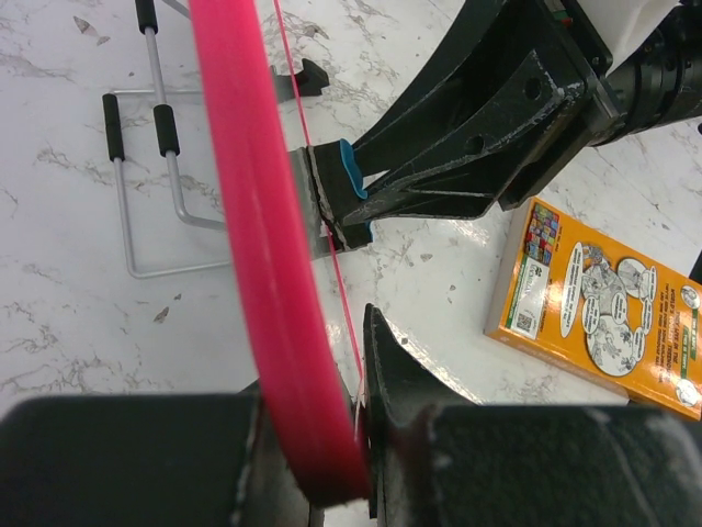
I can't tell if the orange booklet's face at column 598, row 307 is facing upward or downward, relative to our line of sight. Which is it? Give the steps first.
Normal (right, down, forward): [0.23, -0.31, -0.92]
Result: Upward.

